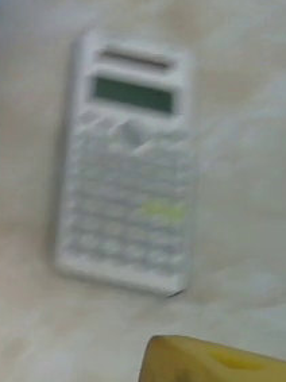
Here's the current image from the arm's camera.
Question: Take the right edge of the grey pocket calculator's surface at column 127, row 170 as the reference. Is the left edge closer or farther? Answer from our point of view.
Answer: Closer

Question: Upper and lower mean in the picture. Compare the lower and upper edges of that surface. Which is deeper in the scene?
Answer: The upper edge

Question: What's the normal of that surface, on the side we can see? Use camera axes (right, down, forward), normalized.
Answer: [0.44, -0.27, -0.85]

